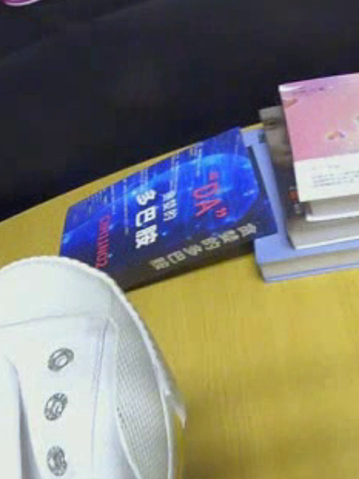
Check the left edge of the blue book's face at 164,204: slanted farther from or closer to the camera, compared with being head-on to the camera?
Farther.
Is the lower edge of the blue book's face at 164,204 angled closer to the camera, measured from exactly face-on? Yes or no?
Yes.
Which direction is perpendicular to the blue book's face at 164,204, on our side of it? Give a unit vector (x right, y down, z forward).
x=-0.51, y=-0.61, z=-0.61
